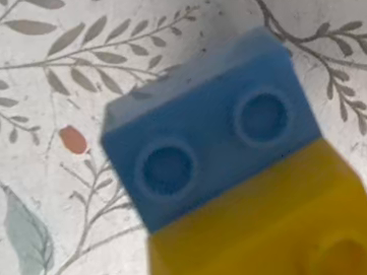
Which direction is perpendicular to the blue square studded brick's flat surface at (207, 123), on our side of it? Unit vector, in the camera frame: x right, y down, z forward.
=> [-0.07, 0.17, -0.98]
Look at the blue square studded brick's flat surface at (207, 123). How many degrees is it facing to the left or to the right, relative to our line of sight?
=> to the left by 2°
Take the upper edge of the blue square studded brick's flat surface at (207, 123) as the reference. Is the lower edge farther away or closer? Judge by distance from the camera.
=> farther away
